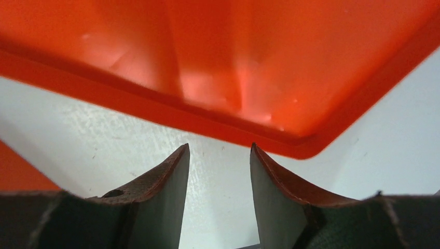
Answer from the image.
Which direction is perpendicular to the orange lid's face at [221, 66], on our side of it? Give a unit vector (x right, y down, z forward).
x=0.17, y=0.64, z=-0.75

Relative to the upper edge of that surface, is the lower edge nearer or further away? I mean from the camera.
further away

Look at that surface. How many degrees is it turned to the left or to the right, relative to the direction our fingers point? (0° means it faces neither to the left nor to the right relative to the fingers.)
right by 10°

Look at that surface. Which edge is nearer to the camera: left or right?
left

